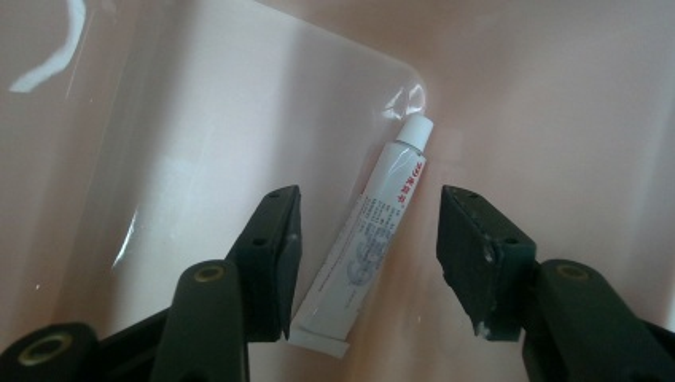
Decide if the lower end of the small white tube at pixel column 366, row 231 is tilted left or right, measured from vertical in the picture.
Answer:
left
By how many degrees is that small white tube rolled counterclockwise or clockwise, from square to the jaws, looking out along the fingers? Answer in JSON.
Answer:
{"direction": "clockwise", "degrees": 27}
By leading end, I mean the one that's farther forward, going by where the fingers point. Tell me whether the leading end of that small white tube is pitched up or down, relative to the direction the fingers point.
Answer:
up
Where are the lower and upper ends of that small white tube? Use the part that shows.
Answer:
column 306, row 352 and column 423, row 116
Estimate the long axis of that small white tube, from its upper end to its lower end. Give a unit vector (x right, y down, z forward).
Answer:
x=-0.44, y=0.90, z=0.02
